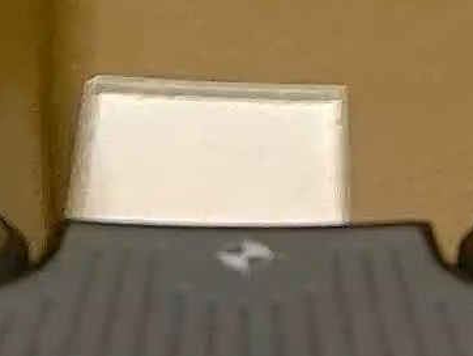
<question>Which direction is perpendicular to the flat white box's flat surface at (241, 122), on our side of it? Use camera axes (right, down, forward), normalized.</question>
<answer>x=-0.01, y=-0.41, z=-0.91</answer>
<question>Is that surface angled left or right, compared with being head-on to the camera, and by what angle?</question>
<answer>Left by 1°</answer>
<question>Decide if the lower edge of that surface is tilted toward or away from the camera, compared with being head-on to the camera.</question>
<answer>Toward</answer>
